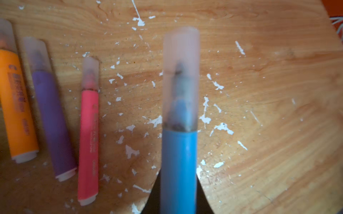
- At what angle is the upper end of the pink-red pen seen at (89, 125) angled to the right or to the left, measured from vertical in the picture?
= 1° right.
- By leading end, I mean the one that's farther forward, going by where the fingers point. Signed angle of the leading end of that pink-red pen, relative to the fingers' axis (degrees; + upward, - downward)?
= 52
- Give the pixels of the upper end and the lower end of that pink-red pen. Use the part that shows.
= (91, 57) and (87, 204)
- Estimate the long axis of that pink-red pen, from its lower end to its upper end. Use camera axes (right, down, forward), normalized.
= [-0.10, -0.98, 0.16]
